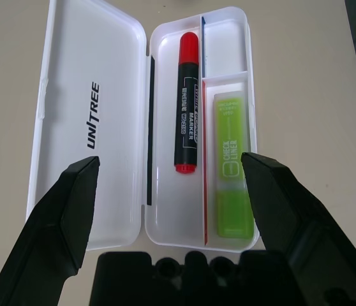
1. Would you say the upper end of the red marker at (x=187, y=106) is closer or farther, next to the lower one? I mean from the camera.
farther
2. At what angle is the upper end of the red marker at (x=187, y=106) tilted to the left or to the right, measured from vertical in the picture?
right by 2°
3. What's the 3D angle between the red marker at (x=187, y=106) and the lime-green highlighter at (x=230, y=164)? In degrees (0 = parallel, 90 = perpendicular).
1°
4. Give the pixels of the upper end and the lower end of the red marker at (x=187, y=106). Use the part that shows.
(x=189, y=32) and (x=185, y=173)
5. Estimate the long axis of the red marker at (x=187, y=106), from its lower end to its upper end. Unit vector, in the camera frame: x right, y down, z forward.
[0.04, -0.98, 0.21]
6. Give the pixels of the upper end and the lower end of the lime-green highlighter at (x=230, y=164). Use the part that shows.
(x=229, y=92) and (x=231, y=237)
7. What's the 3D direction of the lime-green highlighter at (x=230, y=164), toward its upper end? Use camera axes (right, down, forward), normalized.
[0.02, -0.98, 0.21]
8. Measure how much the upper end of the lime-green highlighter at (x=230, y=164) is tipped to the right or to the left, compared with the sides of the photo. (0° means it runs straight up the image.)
left by 1°
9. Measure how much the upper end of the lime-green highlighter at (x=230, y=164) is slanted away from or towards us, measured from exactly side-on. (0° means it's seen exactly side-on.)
away by 10°
